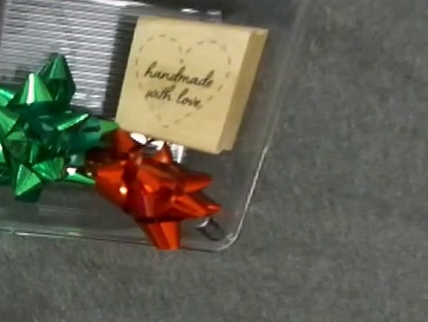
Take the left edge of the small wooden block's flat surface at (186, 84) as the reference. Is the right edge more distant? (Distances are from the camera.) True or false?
false
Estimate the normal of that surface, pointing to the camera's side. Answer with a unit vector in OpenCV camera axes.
[-0.33, 0.12, -0.94]
